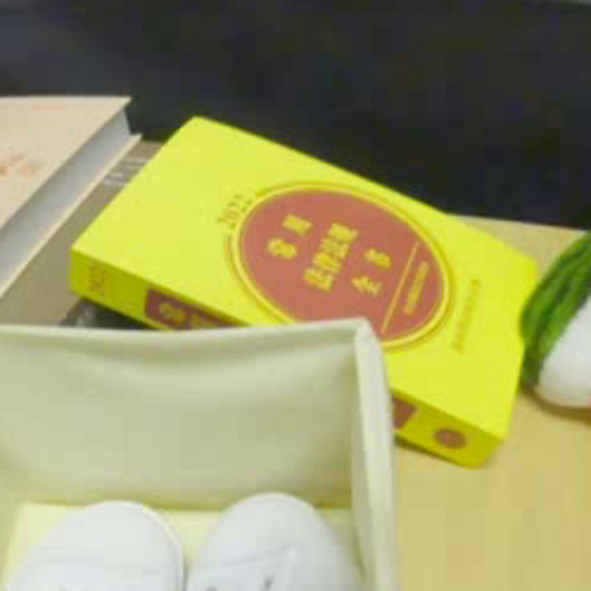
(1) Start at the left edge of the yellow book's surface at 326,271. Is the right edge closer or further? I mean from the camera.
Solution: further
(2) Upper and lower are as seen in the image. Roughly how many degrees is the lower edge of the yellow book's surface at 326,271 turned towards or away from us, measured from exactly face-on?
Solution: 43 degrees towards us
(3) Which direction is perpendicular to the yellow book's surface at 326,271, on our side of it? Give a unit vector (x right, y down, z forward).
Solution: x=0.24, y=-0.63, z=-0.74
